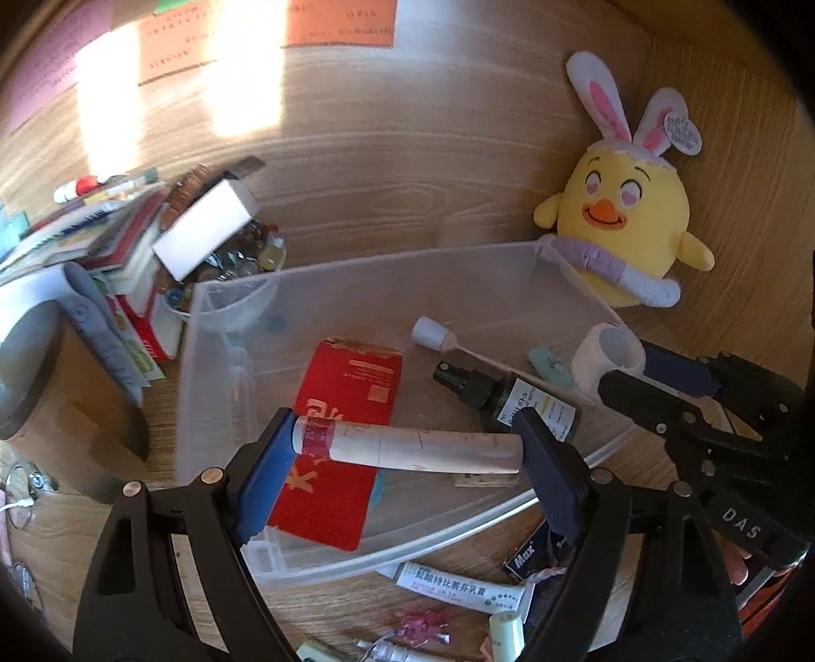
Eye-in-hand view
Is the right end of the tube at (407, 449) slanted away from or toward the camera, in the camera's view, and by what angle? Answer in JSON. {"direction": "toward", "degrees": 1}
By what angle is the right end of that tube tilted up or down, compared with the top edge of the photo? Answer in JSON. {"direction": "down", "degrees": 6}
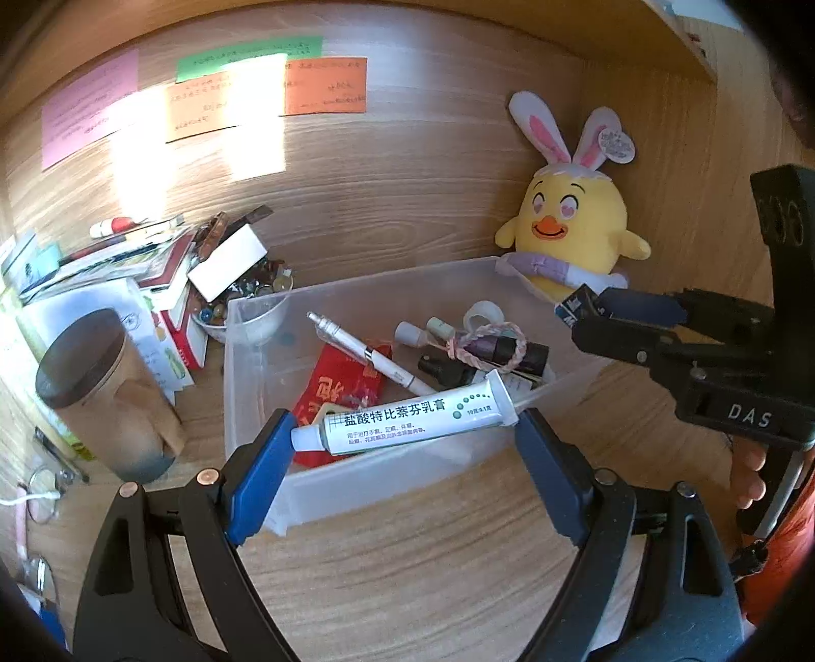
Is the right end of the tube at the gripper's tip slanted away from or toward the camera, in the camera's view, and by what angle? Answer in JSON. {"direction": "away", "degrees": 8}
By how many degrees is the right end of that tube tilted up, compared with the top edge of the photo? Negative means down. 11
